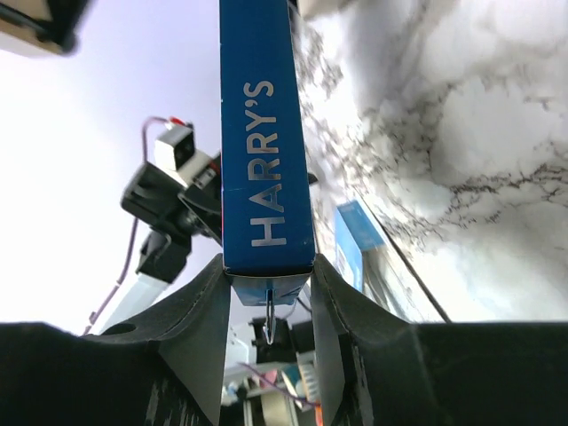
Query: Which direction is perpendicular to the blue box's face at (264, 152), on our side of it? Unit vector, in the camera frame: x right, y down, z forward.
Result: [0.04, -0.32, -0.95]
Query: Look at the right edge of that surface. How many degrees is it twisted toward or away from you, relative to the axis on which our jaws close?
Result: away by 3 degrees
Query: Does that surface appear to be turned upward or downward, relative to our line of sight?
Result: up
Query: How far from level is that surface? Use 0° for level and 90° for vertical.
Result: 90 degrees
